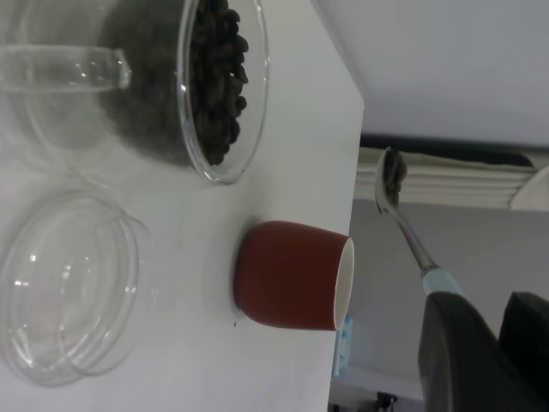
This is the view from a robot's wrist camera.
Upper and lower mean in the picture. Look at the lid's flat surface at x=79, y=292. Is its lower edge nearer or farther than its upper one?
Farther
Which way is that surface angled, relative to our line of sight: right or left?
Right
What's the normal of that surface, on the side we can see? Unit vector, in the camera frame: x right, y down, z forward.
[0.94, 0.11, -0.32]
